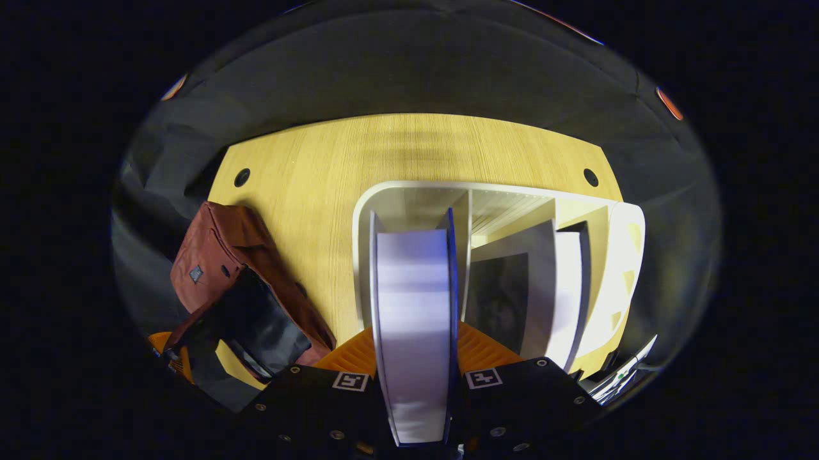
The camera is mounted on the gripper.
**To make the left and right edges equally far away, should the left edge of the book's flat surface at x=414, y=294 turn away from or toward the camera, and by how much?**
0 degrees

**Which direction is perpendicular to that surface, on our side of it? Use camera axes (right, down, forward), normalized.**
x=-0.02, y=-0.24, z=-0.97

